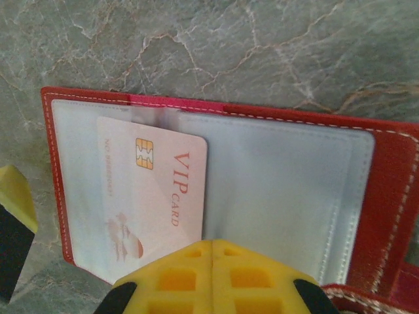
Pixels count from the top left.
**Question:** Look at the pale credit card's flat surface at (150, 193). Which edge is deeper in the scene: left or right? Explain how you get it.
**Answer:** Normal (right, down, forward): x=-0.49, y=0.24, z=-0.84
Result: left

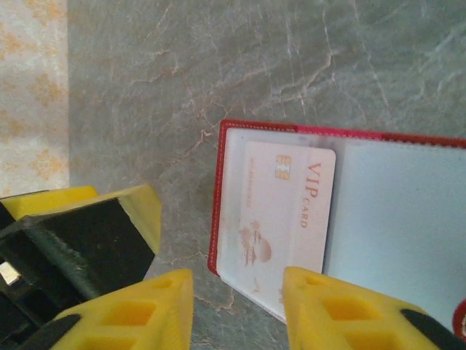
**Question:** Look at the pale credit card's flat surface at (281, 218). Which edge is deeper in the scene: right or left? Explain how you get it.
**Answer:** Normal (right, down, forward): x=-0.76, y=0.04, z=-0.65
Result: left

